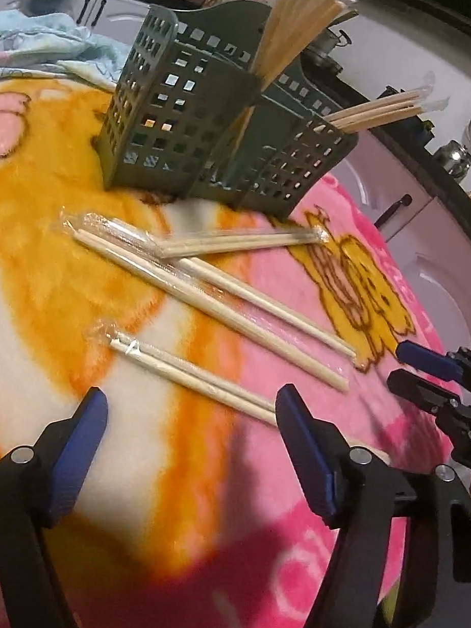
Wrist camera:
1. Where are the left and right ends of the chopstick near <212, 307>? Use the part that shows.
<72, 229> and <348, 388>
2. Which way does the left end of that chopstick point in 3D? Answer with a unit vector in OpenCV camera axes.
[-0.82, -0.48, -0.30]
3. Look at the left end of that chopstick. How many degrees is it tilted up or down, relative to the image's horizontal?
up by 30°
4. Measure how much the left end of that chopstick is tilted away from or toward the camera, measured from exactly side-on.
toward by 17°
